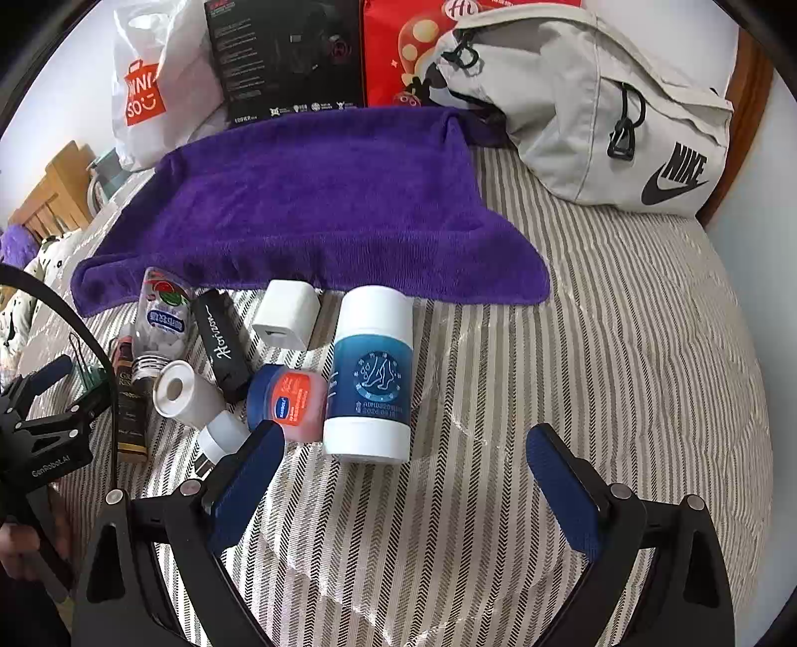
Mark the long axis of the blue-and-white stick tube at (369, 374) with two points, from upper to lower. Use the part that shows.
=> (377, 285) and (363, 462)
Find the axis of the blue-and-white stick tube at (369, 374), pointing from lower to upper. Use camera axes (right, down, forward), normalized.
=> (0.04, -0.85, 0.53)
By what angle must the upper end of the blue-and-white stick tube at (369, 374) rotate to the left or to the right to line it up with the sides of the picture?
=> Turn it 5 degrees left.
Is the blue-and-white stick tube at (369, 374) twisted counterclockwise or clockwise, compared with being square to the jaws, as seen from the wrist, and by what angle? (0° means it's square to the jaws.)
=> 2 degrees CW.
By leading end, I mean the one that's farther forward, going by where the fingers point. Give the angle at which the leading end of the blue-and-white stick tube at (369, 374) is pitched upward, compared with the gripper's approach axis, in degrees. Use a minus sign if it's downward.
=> 46
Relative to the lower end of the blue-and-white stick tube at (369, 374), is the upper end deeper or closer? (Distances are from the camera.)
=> Deeper.
